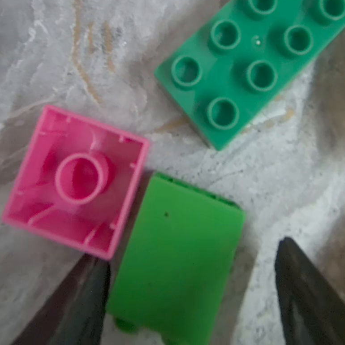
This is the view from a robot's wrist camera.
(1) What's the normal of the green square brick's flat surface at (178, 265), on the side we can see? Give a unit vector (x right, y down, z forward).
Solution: [-0.05, 0.11, -0.99]
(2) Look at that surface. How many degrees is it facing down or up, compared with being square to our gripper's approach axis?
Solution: 35° up.
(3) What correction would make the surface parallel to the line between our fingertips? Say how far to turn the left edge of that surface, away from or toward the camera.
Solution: 0°.
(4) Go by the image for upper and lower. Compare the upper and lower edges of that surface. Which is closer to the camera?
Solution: Upper.
